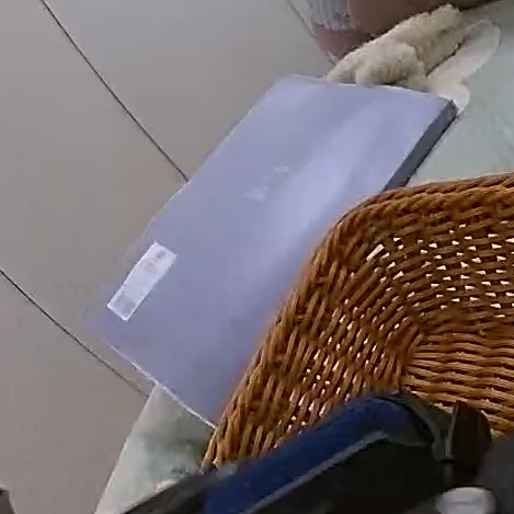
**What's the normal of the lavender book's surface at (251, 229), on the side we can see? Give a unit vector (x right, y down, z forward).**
(-0.51, -0.59, -0.62)

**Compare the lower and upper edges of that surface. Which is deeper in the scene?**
the upper edge

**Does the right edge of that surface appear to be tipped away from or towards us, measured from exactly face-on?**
towards us

